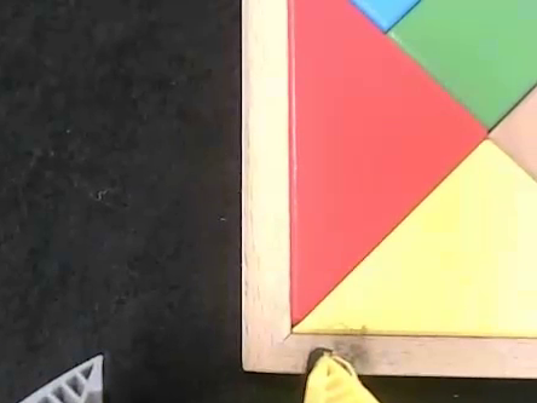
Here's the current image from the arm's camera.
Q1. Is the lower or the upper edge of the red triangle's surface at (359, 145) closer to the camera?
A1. Lower

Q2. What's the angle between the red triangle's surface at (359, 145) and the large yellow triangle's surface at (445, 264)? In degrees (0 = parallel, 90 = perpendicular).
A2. 1°

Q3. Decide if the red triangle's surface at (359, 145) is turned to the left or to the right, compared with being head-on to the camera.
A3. Right

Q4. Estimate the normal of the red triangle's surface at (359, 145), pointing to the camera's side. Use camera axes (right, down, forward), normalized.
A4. x=0.23, y=-0.26, z=-0.94

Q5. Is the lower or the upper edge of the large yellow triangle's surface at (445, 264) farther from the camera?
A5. Upper

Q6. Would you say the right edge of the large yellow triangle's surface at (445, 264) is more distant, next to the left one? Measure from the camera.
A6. Yes

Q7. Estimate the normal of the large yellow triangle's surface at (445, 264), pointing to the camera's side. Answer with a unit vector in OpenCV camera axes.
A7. x=0.22, y=-0.26, z=-0.94

